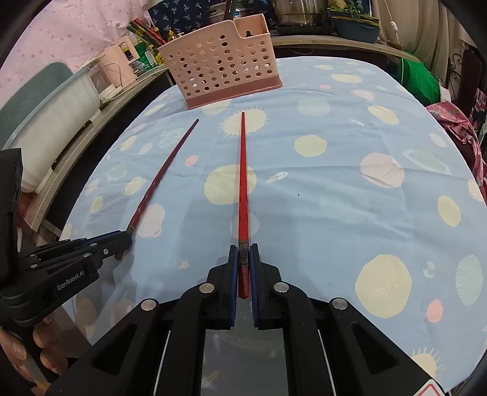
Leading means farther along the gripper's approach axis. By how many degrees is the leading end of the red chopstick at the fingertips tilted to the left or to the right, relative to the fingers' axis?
To the left by 1 degree
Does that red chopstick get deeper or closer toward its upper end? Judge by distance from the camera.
Deeper
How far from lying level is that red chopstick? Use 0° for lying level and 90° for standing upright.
5 degrees
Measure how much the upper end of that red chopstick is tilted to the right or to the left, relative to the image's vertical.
0 degrees
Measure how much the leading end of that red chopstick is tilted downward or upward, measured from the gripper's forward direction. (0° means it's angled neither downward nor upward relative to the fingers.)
Upward by 36 degrees
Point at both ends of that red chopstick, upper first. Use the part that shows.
(242, 111) and (244, 299)
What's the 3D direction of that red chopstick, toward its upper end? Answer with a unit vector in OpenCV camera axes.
x=-0.01, y=-0.76, z=0.65
